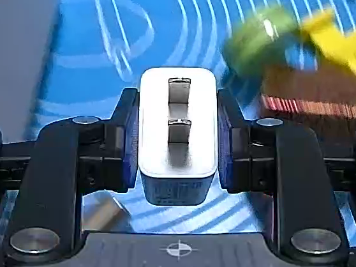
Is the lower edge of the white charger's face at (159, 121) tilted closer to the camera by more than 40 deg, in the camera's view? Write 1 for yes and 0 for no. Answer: 0
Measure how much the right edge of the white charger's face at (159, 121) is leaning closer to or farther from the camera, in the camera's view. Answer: Closer by 3 deg
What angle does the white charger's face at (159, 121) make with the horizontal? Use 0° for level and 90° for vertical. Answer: 0 deg
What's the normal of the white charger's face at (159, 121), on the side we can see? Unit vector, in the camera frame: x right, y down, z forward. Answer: (-0.01, -0.49, -0.87)
